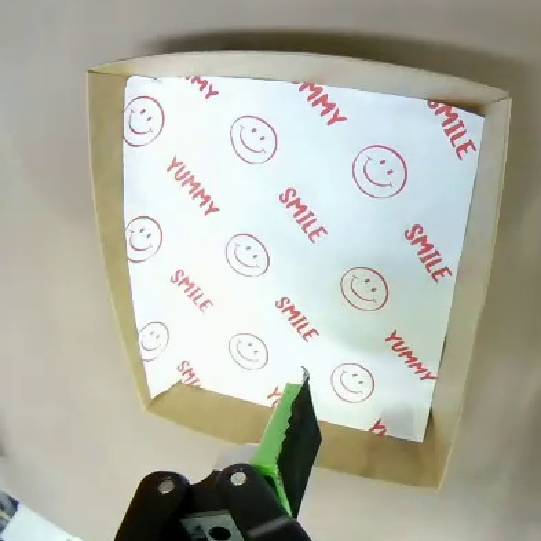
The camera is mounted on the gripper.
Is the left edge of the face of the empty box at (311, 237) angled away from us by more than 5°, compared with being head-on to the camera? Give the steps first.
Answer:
Normal (right, down, forward): (-0.37, 0.46, -0.81)
Result: Yes
